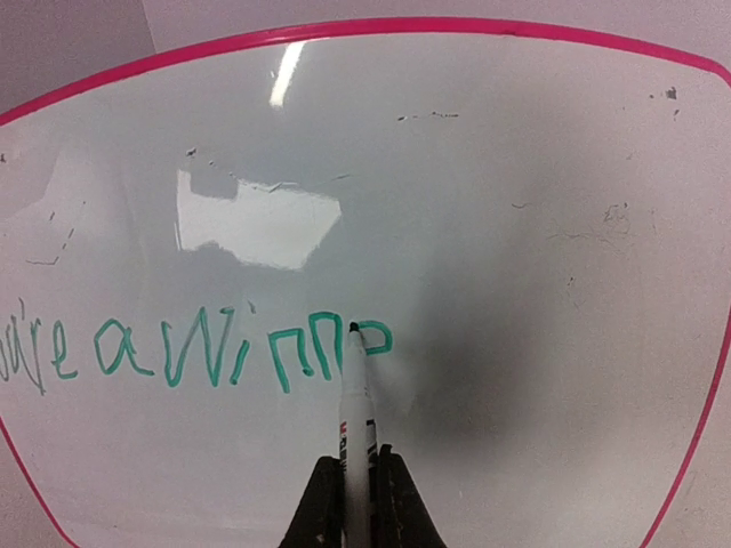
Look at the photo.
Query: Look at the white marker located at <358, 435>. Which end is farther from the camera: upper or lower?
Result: The upper end
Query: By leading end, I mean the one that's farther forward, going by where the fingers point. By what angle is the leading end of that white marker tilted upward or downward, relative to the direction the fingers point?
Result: Downward by 5 degrees
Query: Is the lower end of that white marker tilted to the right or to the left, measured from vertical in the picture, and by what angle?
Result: To the right by 2 degrees
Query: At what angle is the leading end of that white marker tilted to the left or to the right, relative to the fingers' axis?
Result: To the left by 1 degree
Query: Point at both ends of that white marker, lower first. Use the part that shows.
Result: <362, 547> and <353, 322>
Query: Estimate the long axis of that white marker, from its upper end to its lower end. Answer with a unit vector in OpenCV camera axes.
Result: x=0.04, y=0.36, z=-0.93
